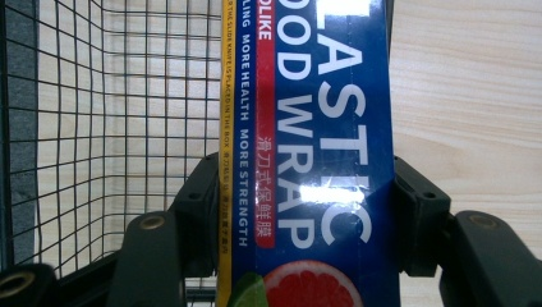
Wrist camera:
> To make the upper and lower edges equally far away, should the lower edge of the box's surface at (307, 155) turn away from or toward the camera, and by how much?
turn it away from the camera by 8°
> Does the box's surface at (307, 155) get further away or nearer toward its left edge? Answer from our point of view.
nearer
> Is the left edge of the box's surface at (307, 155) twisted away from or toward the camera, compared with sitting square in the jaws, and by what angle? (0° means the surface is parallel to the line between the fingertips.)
toward the camera by 5°
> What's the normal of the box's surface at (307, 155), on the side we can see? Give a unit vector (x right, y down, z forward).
x=0.08, y=-0.15, z=-0.99
